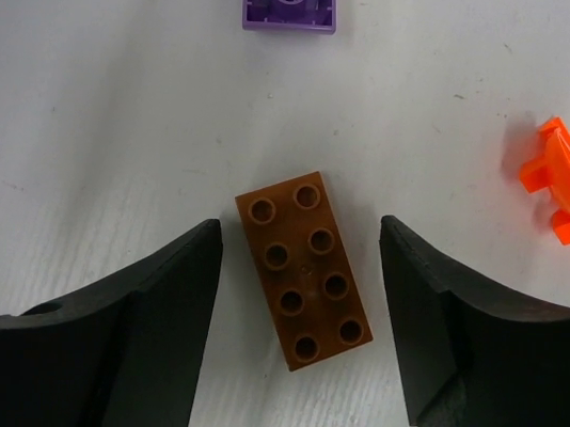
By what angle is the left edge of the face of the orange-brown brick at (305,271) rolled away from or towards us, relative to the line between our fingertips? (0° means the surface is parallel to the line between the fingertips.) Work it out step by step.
Normal (right, down, forward): (0.03, -0.02, -1.00)
Line between the fingertips: (1.00, -0.01, -0.08)
Result: Towards by 6 degrees
